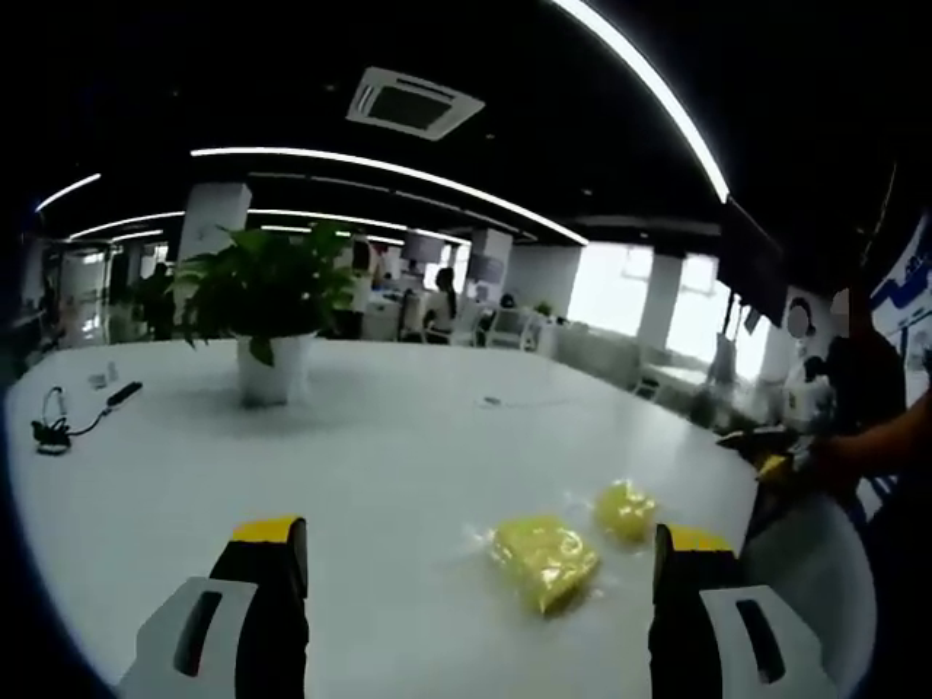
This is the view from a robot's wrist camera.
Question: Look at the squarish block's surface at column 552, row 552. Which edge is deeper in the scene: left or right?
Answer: the right edge

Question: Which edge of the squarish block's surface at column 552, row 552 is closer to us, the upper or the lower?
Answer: the lower edge

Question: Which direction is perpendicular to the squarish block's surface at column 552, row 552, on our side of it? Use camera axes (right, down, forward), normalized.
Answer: (0.19, -0.96, -0.23)

